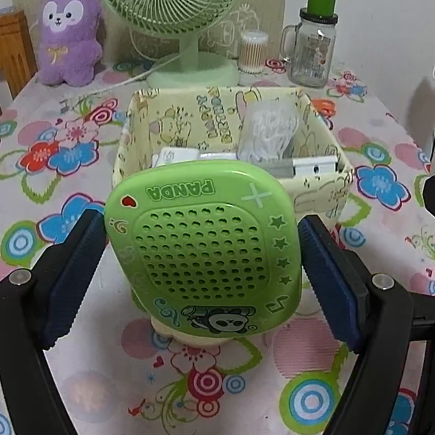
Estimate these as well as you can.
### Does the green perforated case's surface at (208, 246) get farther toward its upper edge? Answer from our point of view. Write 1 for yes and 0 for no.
0

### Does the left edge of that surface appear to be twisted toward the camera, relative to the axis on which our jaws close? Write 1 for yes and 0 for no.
0

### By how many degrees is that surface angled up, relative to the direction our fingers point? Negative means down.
-1

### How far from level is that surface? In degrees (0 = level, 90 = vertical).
71 deg

